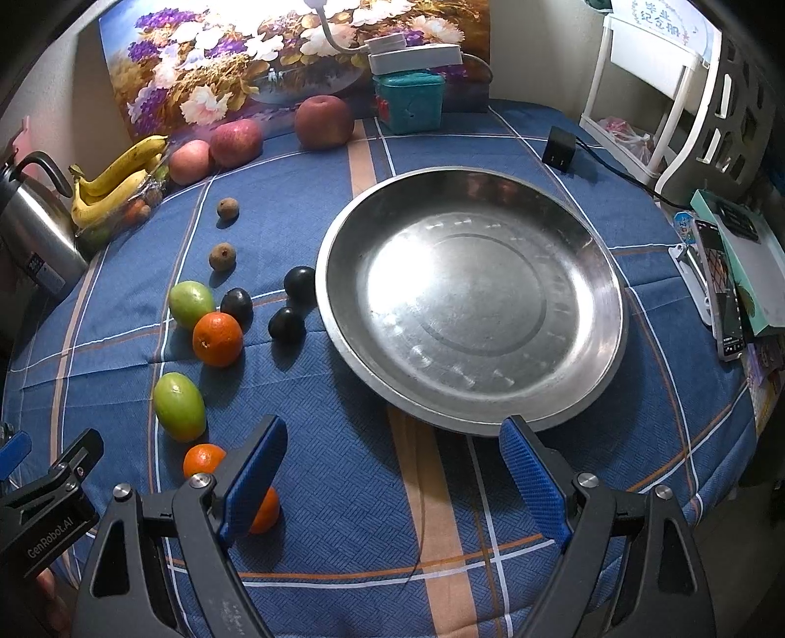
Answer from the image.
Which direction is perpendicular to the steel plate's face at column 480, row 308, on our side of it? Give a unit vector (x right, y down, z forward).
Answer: (-0.05, -0.47, -0.88)
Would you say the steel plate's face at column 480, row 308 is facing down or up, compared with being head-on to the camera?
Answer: Up.
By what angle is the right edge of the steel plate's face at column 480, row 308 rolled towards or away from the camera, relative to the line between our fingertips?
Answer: 3 degrees towards.
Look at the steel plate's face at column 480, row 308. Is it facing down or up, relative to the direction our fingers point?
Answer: Up.
